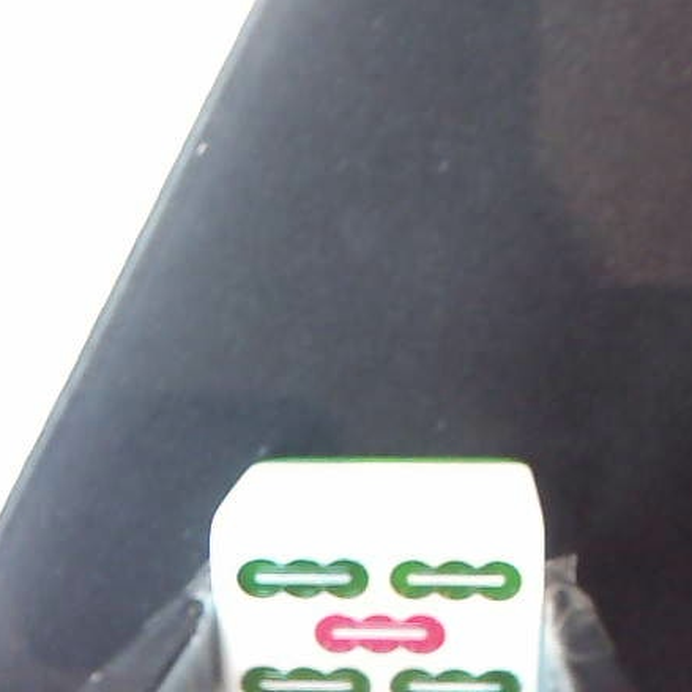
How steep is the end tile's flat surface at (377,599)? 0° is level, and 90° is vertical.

2 degrees

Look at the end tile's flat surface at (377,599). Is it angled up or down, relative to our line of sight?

down

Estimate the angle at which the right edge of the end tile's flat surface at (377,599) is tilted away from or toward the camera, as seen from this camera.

9 degrees toward the camera

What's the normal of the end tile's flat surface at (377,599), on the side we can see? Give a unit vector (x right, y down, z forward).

[-0.19, 0.23, -0.96]

